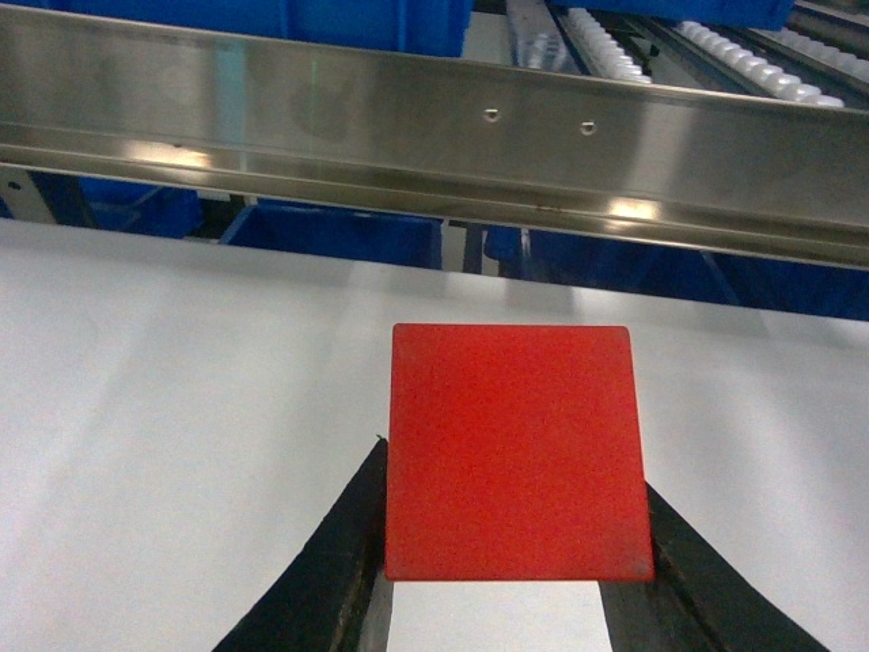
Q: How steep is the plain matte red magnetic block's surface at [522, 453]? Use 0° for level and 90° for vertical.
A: 24°.
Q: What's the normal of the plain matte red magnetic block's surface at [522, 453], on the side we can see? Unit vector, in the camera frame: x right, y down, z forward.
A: [-0.02, -0.34, -0.94]
